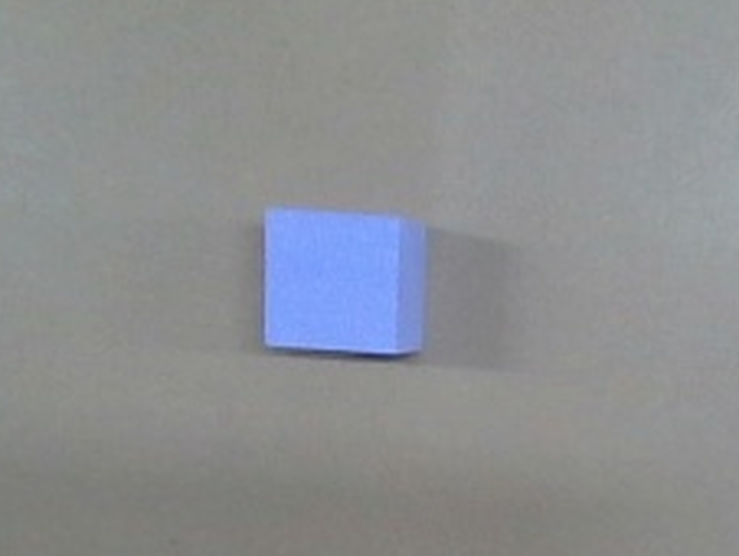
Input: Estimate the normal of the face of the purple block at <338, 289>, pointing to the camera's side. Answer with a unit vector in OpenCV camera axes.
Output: [-0.25, -0.01, -0.97]
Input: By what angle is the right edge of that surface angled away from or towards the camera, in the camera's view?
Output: 16 degrees towards
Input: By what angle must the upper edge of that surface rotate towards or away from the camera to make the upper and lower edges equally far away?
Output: 0 degrees
